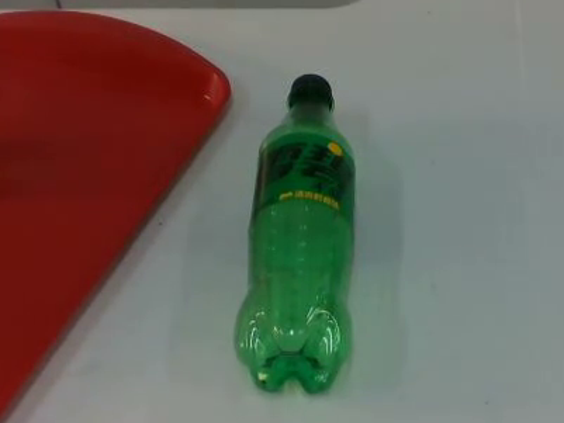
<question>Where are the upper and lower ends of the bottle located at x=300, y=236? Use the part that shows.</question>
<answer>x=308, y=75 and x=291, y=391</answer>
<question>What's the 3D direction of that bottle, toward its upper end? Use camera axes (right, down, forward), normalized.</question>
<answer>[0.06, -0.76, 0.64]</answer>
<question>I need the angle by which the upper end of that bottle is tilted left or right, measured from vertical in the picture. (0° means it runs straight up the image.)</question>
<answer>3° right</answer>
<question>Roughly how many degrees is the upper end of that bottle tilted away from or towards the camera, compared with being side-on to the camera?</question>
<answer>40° away</answer>
